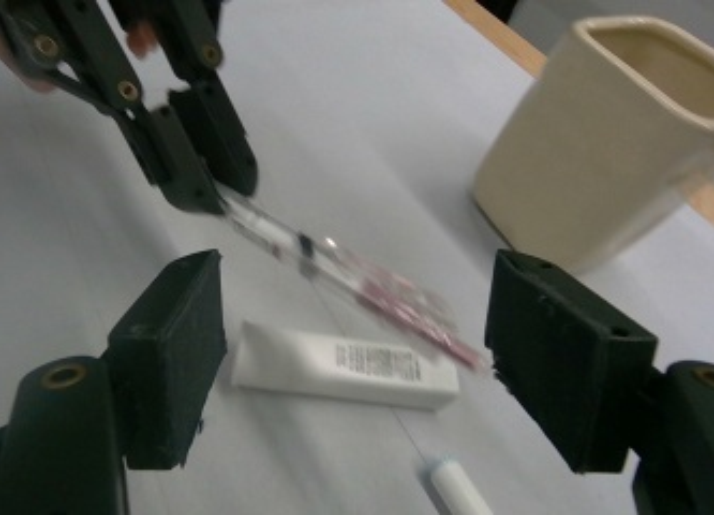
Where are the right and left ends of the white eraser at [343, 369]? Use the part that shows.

[460, 389] and [230, 350]

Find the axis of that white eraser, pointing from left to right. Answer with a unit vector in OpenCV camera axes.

[0.95, 0.20, 0.24]

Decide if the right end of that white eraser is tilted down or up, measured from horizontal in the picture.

down

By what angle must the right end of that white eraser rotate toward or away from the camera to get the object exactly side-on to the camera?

turn it 16 deg toward the camera

